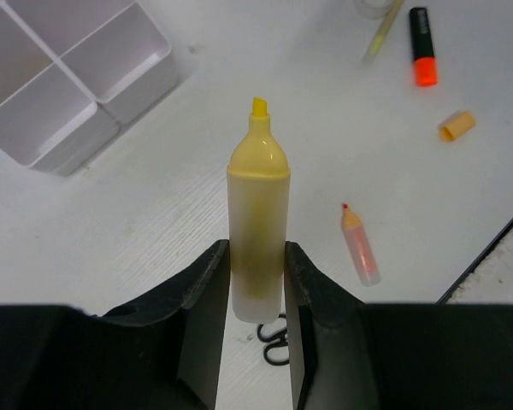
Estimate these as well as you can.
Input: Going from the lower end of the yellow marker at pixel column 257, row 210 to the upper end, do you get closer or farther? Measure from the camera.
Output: Closer.
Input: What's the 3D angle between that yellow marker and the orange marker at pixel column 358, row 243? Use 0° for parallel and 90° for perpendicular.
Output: 38 degrees.
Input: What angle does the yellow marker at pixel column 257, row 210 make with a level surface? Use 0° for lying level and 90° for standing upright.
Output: 34 degrees.
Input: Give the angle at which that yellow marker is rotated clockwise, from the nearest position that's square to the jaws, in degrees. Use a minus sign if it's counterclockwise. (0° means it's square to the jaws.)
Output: 2
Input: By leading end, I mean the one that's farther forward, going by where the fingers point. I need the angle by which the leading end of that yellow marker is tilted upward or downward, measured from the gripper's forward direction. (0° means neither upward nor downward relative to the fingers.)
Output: Up by 70 degrees.
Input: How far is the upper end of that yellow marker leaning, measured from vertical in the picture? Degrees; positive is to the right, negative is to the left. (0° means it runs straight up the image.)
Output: 1
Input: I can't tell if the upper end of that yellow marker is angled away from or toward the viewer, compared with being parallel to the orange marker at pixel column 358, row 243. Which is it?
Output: Toward.
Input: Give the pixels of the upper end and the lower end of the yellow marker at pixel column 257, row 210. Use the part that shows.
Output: column 260, row 98 and column 255, row 323
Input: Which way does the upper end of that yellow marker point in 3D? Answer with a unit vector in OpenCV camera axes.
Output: x=0.02, y=-0.87, z=-0.49
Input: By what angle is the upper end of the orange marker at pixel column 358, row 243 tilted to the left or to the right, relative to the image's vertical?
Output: Left by 20 degrees.
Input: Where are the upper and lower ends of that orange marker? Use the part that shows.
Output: column 343, row 203 and column 373, row 285
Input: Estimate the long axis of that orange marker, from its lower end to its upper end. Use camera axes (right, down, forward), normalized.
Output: x=-0.34, y=-0.94, z=0.04
